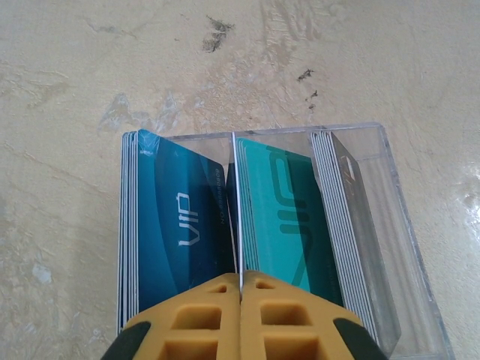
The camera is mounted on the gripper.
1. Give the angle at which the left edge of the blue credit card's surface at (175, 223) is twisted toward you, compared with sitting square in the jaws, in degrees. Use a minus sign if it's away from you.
49
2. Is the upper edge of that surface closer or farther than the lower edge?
Farther
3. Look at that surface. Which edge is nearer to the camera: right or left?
Left
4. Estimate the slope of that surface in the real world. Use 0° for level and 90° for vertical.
58 degrees
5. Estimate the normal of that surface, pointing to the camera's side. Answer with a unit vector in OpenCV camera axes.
x=0.76, y=-0.36, z=-0.54
